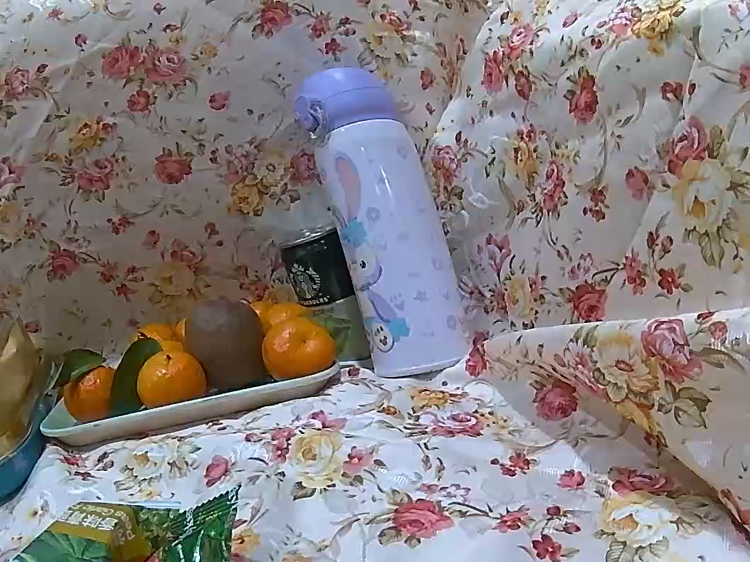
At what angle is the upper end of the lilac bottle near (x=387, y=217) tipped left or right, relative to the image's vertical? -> left by 17°
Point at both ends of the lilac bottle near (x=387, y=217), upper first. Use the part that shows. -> (x=334, y=67) and (x=425, y=372)
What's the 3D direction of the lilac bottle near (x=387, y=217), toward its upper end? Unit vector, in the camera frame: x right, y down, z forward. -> (-0.23, -0.97, 0.04)
